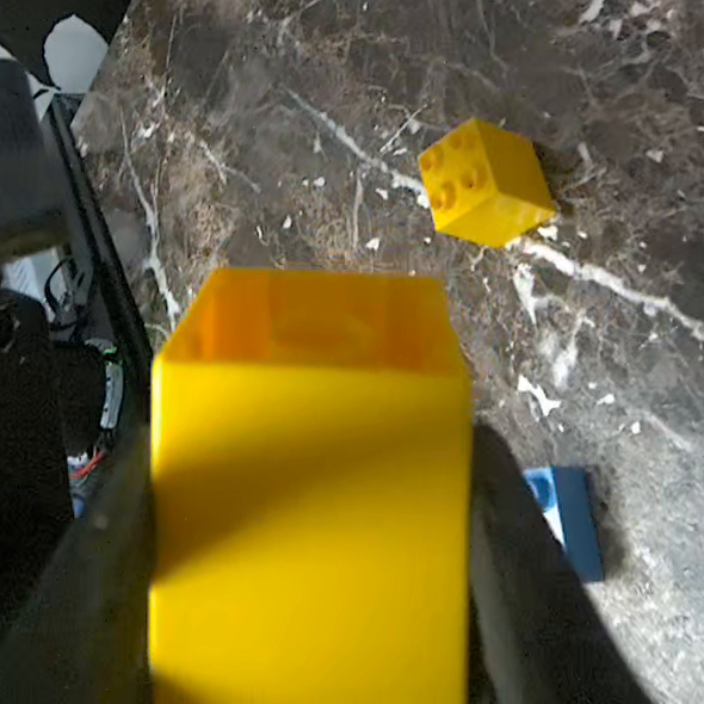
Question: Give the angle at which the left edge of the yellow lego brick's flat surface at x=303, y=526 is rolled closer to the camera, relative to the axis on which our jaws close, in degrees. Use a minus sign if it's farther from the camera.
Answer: -4

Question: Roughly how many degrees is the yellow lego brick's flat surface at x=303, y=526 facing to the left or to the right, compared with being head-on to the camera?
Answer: 4° left

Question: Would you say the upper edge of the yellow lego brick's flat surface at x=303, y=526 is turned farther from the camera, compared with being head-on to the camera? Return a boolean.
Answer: False

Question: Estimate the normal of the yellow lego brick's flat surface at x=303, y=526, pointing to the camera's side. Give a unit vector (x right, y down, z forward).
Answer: x=-0.01, y=0.38, z=-0.93

